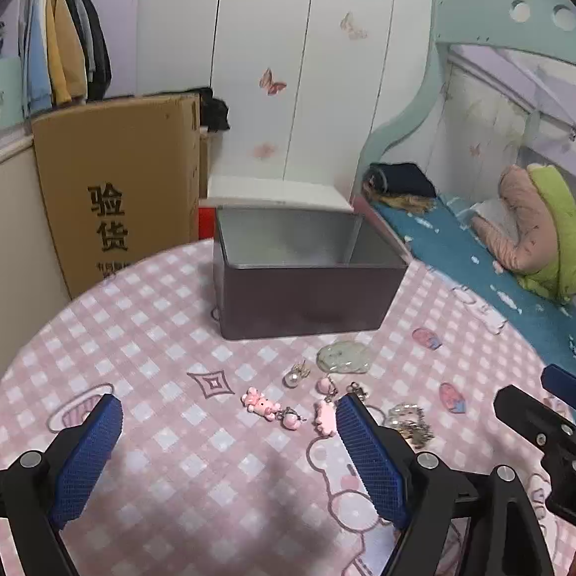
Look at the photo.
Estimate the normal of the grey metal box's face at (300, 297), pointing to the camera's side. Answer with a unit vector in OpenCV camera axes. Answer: x=0.25, y=0.63, z=-0.73
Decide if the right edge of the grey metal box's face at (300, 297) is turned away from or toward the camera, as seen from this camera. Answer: away
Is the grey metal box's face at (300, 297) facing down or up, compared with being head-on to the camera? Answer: down
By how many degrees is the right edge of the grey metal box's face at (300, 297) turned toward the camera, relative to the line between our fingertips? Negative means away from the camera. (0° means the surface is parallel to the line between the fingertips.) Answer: -6
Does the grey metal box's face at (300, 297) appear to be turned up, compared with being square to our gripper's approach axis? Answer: no
